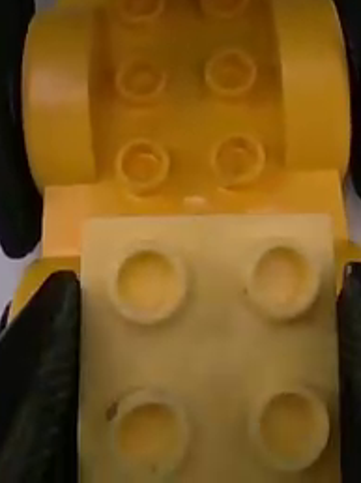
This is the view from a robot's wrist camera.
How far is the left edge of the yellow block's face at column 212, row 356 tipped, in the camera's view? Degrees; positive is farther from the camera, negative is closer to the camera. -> -5
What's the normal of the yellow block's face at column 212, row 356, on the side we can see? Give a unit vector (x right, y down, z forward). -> [0.04, -0.10, -0.99]
